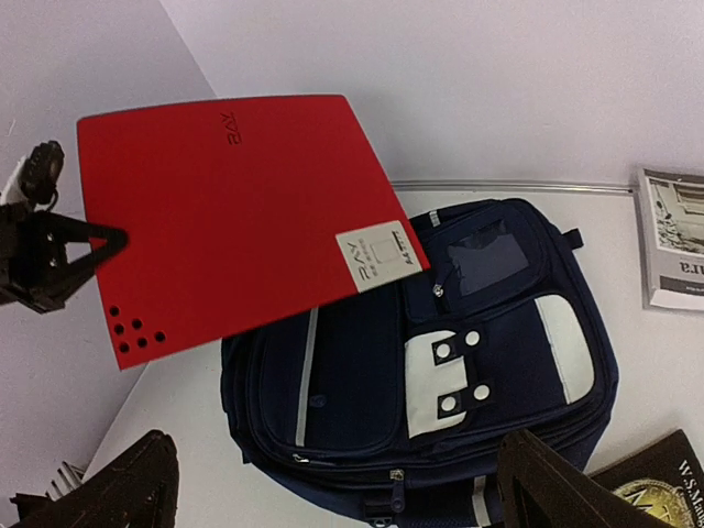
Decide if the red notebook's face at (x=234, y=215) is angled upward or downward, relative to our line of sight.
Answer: Up
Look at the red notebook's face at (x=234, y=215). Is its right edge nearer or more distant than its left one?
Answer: More distant
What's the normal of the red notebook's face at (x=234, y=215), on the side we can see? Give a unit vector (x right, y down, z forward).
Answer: [0.41, -0.36, -0.84]
